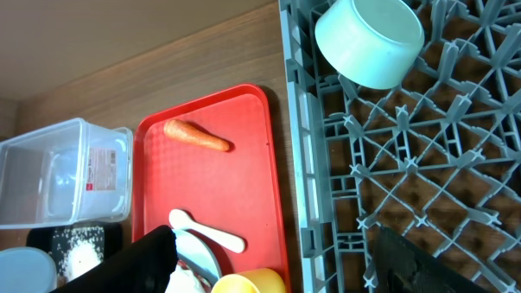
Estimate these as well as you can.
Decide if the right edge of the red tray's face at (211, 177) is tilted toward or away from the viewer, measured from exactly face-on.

Toward the viewer.

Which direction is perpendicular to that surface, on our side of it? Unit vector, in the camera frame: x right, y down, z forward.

(-0.48, -0.14, -0.87)

